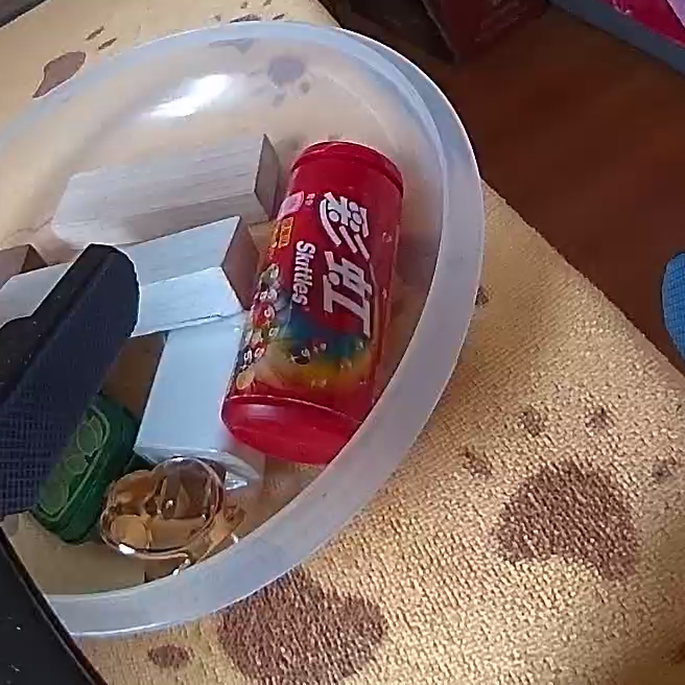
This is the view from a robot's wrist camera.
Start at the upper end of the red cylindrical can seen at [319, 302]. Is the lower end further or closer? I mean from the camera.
closer
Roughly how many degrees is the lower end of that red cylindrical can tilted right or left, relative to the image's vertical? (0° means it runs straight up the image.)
left by 12°
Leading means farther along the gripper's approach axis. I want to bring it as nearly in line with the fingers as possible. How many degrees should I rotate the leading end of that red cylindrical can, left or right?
turn it left by 5°
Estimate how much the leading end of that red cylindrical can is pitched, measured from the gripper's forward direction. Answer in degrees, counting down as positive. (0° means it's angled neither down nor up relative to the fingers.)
-20
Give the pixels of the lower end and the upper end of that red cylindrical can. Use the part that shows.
[286, 460] and [354, 143]
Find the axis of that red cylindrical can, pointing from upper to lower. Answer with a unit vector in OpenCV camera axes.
(-0.15, 0.85, -0.50)
